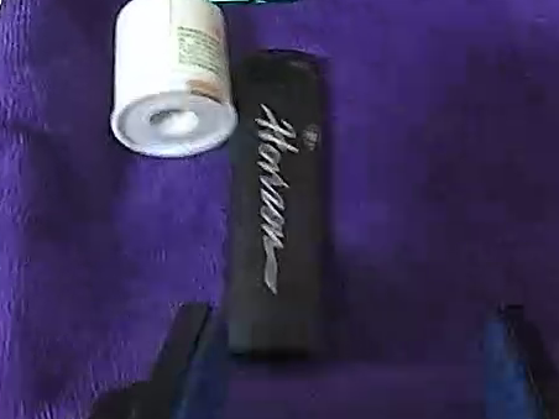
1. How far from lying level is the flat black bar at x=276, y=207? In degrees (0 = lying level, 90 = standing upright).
1 degree
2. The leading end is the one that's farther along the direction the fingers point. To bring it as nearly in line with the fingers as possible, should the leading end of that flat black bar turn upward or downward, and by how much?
turn it 43 degrees downward
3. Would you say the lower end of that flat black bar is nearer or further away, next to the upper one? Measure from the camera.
nearer
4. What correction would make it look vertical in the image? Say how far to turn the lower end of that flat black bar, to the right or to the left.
turn it 3 degrees to the right
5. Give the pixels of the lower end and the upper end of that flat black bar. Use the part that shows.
x=269, y=363 and x=284, y=50
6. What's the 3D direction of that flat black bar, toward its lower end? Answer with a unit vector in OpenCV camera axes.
x=-0.04, y=0.90, z=-0.43
